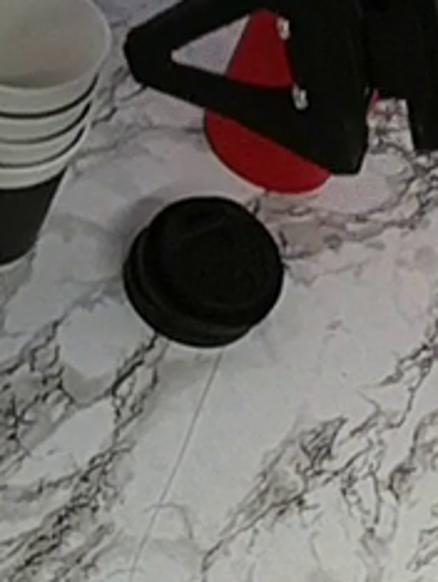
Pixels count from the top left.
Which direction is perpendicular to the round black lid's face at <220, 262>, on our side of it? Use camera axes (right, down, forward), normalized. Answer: x=0.32, y=-0.34, z=-0.88
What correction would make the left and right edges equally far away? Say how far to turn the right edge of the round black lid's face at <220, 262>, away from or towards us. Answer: Turn it towards us by 20 degrees
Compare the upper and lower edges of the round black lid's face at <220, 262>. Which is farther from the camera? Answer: Upper
